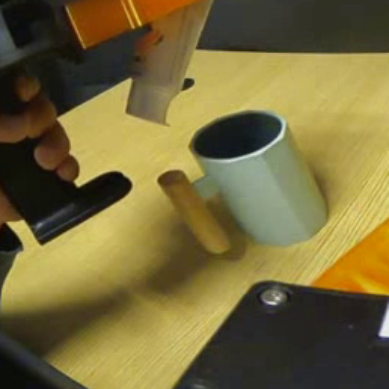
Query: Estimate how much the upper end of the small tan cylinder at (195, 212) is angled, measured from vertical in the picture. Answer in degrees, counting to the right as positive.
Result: -35
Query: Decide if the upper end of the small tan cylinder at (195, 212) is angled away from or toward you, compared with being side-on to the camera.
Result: toward
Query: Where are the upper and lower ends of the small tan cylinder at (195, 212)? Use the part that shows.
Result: (168, 171) and (224, 252)
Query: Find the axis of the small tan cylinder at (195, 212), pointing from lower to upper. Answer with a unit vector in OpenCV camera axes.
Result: (-0.40, -0.77, -0.49)
